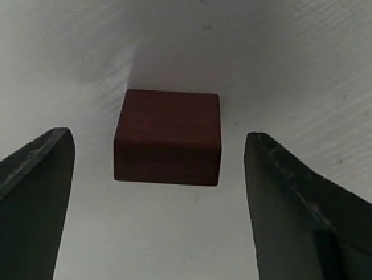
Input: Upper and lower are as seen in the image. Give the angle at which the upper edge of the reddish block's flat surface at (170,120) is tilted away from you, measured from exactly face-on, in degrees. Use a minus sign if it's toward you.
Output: 56
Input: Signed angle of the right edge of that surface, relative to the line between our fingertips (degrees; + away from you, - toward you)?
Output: 3
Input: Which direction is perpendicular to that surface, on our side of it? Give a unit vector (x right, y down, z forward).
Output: [0.06, -0.80, -0.59]
